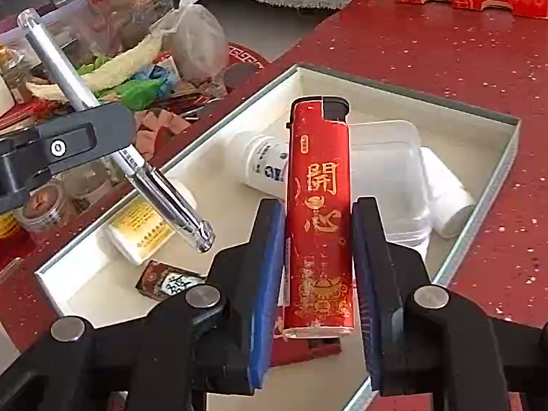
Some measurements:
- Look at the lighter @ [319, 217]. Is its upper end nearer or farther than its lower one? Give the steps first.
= Ends: upper [318, 96]; lower [321, 338]
Axis, lower to upper (right, down, forward): x=0.04, y=-0.90, z=0.44
Result: Farther.
